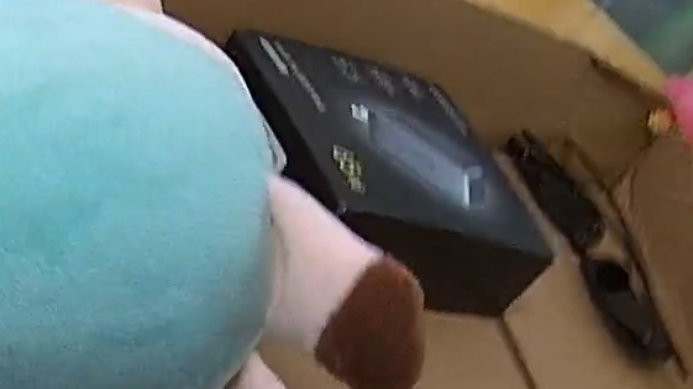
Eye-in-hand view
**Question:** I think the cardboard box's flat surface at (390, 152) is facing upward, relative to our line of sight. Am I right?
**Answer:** yes

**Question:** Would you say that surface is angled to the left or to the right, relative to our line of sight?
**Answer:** right

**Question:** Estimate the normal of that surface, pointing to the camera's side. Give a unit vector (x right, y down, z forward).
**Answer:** x=0.42, y=-0.74, z=-0.53

